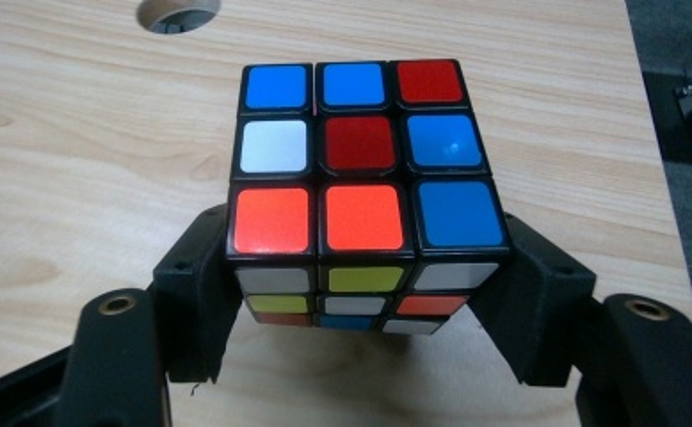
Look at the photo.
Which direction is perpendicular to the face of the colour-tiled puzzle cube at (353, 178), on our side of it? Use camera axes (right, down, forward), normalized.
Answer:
(0.04, -0.42, -0.90)
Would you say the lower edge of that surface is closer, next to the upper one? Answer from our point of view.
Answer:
Yes
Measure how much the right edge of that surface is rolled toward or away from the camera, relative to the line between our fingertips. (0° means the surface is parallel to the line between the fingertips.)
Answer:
2° toward
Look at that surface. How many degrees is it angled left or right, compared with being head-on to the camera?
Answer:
4° right
